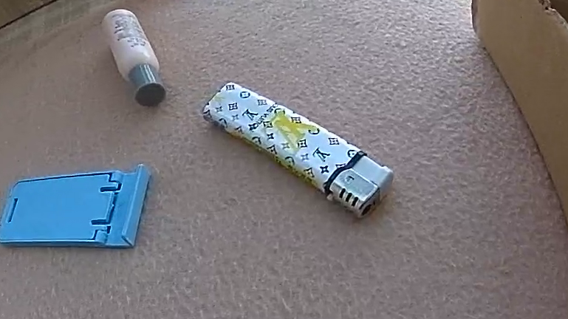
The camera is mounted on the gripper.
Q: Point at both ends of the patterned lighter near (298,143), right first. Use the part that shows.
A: (381,200) and (209,93)
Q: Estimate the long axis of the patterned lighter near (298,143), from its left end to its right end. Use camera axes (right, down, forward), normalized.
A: x=0.75, y=0.47, z=-0.47
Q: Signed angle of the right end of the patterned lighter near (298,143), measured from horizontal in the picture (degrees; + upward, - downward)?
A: -32
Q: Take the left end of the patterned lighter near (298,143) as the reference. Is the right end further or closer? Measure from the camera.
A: Closer
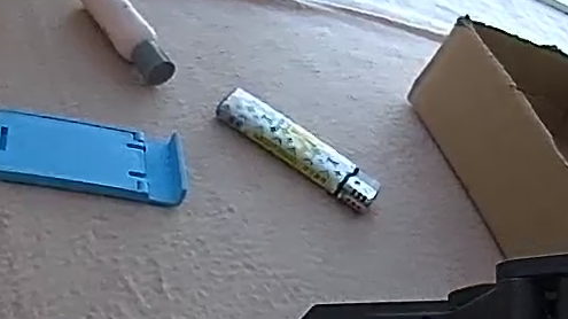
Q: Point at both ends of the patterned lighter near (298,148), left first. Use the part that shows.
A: (223,97) and (372,201)
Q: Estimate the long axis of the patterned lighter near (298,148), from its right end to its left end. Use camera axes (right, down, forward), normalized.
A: x=-0.82, y=-0.57, z=0.07
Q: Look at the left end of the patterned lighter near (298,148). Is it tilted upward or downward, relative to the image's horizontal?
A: Up
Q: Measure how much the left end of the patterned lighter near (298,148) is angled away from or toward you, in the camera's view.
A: 3° away
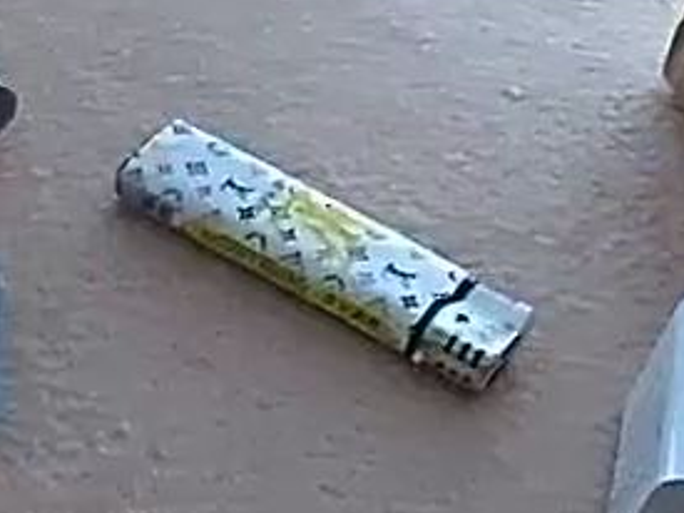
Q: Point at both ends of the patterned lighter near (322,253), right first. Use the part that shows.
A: (513,359) and (129,151)
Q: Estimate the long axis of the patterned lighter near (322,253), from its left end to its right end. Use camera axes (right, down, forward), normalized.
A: x=0.86, y=0.47, z=-0.20
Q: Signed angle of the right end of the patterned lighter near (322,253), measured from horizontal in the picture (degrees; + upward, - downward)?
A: -28
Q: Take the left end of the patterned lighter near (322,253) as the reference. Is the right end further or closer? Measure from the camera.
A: Closer
